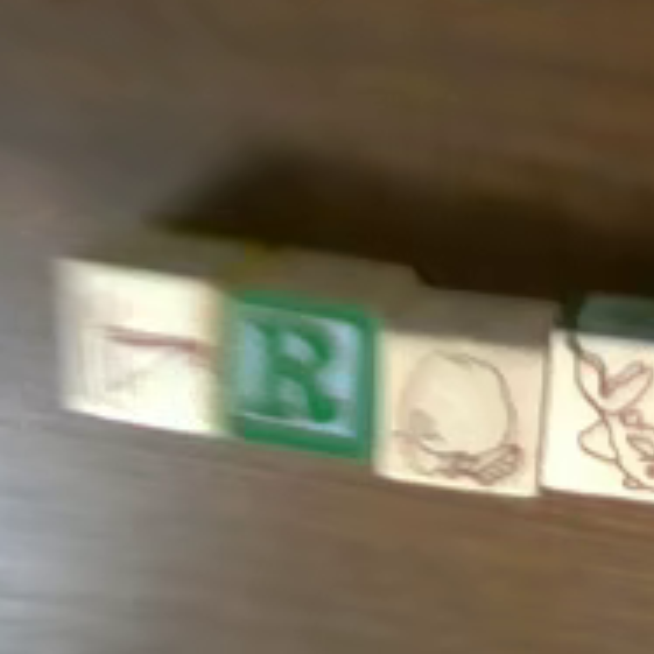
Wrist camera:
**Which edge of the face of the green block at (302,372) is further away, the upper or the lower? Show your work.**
Normal (right, down, forward): [-0.33, 0.28, -0.90]
Result: The lower edge.

